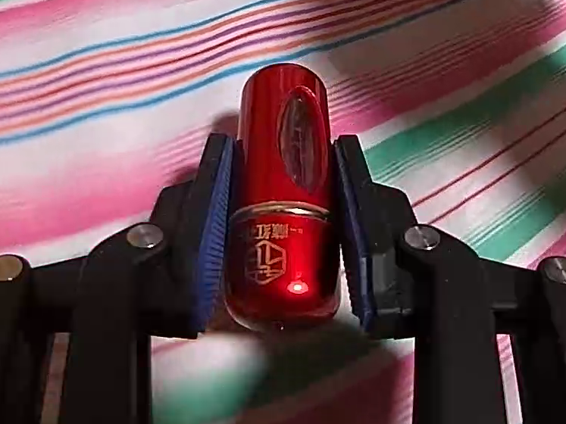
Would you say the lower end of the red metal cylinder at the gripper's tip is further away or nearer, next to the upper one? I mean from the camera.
nearer

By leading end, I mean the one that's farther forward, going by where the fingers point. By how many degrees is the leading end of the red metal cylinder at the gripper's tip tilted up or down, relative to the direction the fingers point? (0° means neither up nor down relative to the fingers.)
up by 25 deg

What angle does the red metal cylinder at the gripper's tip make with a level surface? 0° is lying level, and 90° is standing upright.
3 deg

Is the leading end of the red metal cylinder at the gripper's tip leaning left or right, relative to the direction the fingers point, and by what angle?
right by 4 deg

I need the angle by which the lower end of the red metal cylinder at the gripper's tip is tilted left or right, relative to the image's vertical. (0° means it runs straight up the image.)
left by 3 deg

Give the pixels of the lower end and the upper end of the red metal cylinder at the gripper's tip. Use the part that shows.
(273, 329) and (288, 63)

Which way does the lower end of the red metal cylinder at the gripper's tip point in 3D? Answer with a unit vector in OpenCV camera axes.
x=-0.05, y=0.90, z=-0.44

